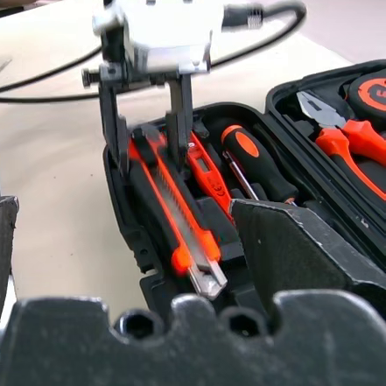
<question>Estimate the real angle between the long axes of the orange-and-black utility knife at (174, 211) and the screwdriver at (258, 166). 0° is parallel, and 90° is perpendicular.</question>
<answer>3 degrees</answer>
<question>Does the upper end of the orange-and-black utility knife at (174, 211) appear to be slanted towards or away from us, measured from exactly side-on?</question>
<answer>away</answer>
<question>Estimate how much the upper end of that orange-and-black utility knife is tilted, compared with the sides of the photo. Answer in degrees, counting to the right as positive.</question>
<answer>-26</answer>
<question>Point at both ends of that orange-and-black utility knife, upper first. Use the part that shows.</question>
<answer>(133, 130) and (216, 297)</answer>
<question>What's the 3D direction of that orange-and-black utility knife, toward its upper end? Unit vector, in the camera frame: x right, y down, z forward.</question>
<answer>x=-0.41, y=-0.75, z=0.51</answer>
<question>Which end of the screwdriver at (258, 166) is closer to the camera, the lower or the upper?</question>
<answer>lower</answer>
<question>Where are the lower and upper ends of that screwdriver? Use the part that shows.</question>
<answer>(292, 205) and (226, 128)</answer>
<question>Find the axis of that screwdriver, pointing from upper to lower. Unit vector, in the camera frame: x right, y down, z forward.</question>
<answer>x=0.45, y=0.72, z=-0.52</answer>
